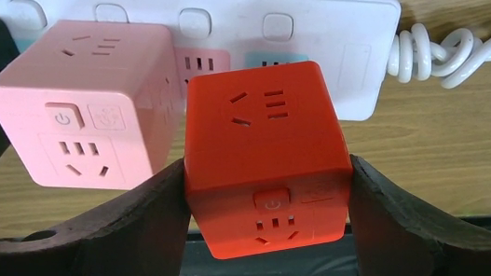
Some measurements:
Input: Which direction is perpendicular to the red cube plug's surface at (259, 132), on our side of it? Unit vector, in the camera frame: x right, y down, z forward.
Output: (-0.11, -0.62, -0.78)
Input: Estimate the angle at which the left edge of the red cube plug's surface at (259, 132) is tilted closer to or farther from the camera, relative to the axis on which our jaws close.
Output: 1 degree farther.
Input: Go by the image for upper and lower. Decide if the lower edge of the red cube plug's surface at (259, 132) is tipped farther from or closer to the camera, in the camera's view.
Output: Closer.
